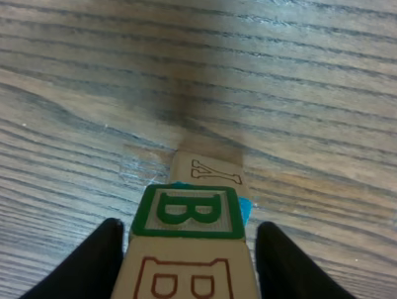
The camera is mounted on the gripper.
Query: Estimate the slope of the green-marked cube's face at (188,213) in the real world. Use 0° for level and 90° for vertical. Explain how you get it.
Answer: Normal (right, down, forward): x=0.03, y=-0.90, z=-0.42
Up: x=0.00, y=0.34, z=-0.94
Result: 85 degrees
